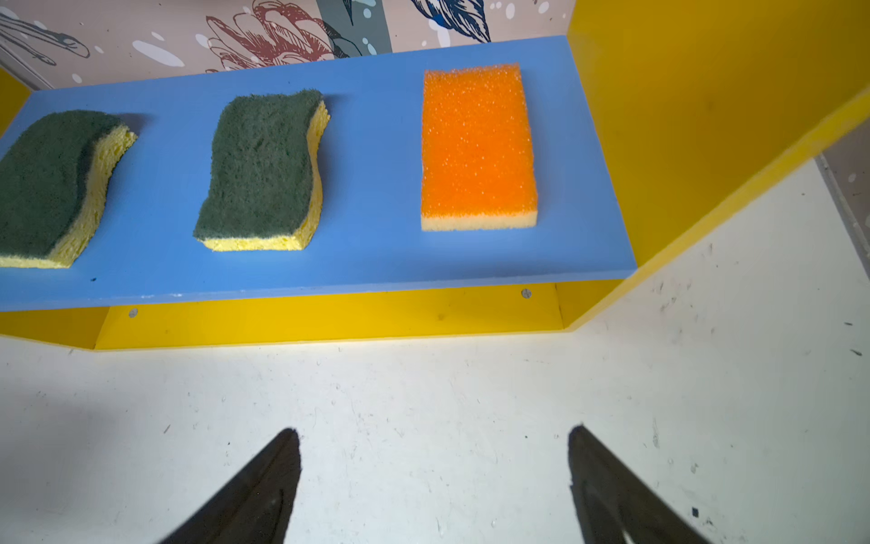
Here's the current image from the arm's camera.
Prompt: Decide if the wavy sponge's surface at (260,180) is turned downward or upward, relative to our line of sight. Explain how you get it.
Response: Normal (right, down, forward): [-0.09, -0.35, -0.93]
Result: up

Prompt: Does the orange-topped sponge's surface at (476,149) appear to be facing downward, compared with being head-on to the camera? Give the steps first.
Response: Normal (right, down, forward): [-0.08, -0.38, -0.92]
Result: no

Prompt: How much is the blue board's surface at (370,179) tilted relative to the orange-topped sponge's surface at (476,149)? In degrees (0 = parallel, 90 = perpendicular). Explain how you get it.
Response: Normal (right, down, forward): [-0.08, -0.38, -0.92]
Other normal: [-0.08, -0.38, -0.92]
Result: 0 deg

